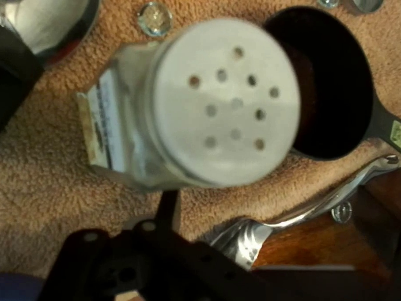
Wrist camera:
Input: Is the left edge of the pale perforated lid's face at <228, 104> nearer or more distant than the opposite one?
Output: nearer
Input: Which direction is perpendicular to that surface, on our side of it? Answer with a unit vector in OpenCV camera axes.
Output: (0.42, 0.00, -0.91)
